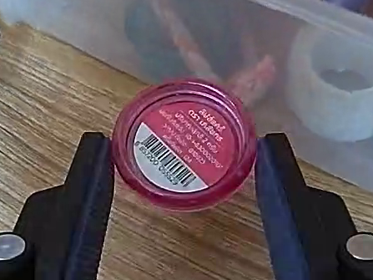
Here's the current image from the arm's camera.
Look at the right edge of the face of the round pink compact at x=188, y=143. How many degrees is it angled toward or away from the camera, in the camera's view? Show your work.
Normal (right, down, forward): x=-0.04, y=-0.40, z=-0.91
Result: toward by 2°
